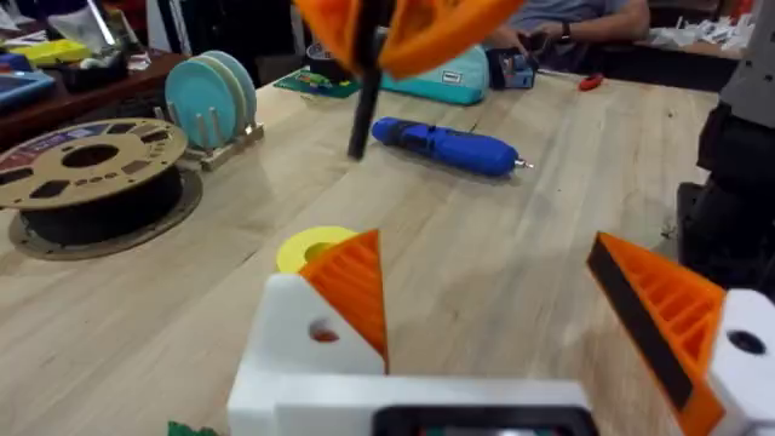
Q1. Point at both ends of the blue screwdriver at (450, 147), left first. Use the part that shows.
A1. (372, 126) and (531, 168)

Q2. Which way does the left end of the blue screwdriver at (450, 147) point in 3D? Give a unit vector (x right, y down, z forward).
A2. (-0.81, -0.31, 0.49)

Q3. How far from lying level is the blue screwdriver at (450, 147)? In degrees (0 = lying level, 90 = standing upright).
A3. 1 degree

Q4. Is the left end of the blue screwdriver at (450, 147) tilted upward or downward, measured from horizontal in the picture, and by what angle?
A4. upward by 15 degrees

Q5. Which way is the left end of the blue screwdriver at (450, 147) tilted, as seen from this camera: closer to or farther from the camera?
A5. farther from the camera

